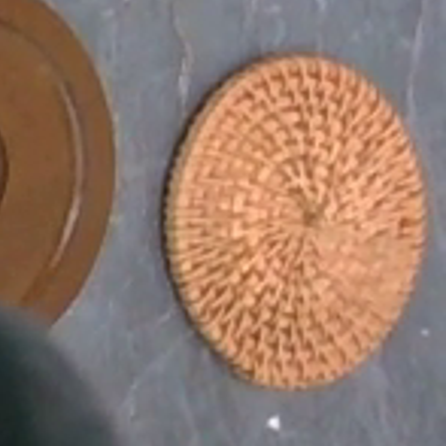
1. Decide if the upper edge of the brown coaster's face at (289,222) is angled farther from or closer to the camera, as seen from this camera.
closer to the camera
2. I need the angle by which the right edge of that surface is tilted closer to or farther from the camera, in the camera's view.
farther from the camera by 55°
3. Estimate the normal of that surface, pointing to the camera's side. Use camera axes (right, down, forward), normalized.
[0.79, 0.15, -0.59]
